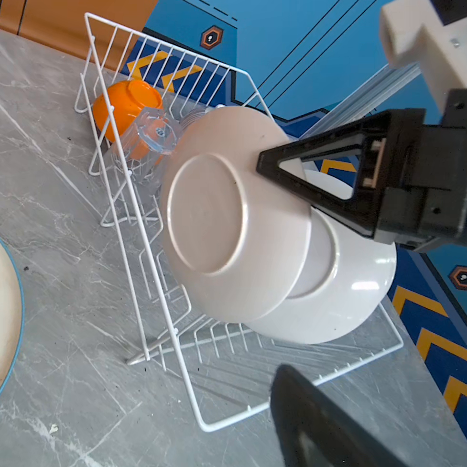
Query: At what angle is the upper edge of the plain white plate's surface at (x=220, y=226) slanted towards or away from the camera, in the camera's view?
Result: 6 deg towards
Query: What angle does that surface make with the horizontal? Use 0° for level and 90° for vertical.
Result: 88 deg
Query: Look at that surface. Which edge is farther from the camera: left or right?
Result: left
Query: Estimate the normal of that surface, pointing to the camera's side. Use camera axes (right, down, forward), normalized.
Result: [-0.58, 0.10, -0.81]
